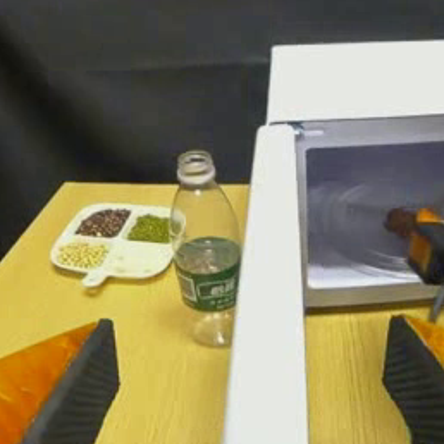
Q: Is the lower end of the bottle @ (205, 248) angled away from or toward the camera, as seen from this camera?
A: away
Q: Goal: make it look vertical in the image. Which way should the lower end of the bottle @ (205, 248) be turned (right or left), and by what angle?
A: turn it left by 6 deg
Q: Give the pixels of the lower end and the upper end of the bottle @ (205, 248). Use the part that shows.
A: (217, 345) and (196, 150)
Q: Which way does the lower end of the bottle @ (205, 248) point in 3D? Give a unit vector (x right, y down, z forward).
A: [0.07, 0.92, 0.40]
